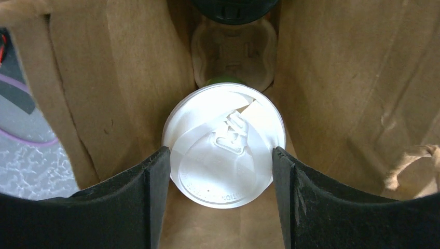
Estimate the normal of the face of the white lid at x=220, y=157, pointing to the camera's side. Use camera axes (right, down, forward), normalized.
[-0.02, 0.26, -0.97]

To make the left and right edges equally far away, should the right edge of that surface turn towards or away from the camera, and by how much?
Turn it away from the camera by 1°

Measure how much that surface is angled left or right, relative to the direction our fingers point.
0°

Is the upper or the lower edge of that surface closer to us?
The upper edge

